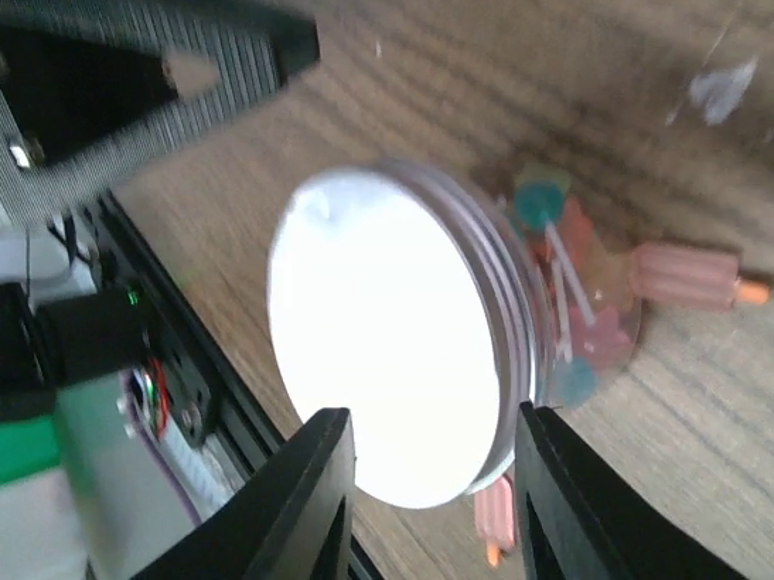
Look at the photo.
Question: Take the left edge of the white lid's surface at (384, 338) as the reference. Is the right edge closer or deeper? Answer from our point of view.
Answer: Closer

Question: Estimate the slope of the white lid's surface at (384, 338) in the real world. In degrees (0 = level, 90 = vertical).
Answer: 1 deg

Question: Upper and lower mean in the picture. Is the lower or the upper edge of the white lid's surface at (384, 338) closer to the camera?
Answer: Upper

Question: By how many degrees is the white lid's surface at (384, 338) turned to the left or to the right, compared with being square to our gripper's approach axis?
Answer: 41 deg left

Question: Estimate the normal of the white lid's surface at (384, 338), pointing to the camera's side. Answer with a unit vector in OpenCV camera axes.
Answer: (-0.71, 0.23, -0.67)

